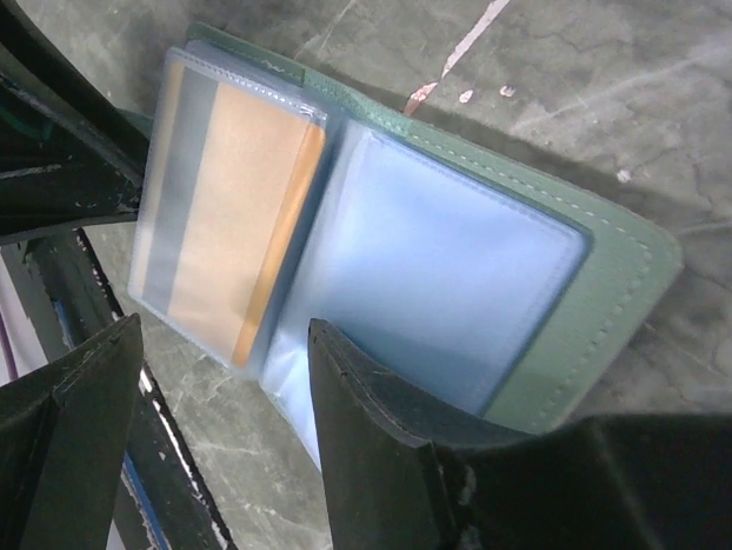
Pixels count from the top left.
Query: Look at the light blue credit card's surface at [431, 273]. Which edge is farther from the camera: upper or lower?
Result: lower
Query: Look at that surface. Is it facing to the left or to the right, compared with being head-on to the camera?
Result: left
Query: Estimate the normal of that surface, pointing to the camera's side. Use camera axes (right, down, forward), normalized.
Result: x=-0.55, y=0.20, z=-0.81
